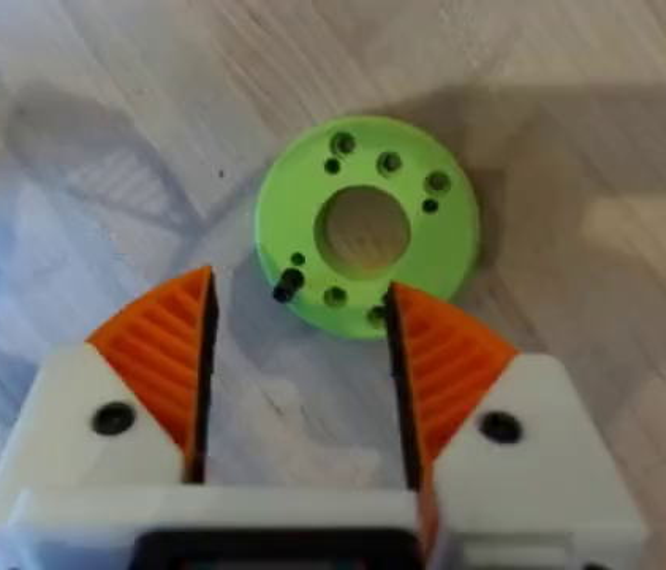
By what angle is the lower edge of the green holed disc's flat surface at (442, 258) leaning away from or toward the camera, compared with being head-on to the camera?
12 degrees away
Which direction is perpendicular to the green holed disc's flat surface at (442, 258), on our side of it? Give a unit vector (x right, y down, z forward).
(-0.17, 0.26, -0.95)
